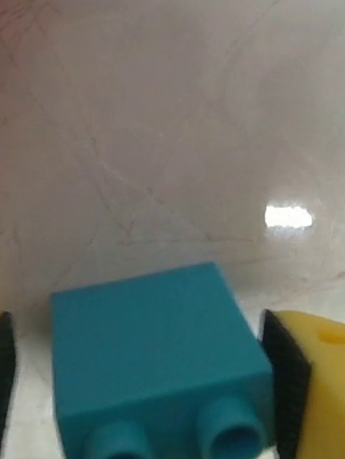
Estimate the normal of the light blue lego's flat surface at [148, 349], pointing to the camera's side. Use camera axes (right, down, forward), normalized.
[-0.06, -0.87, -0.48]
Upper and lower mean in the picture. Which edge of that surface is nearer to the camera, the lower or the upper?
lower
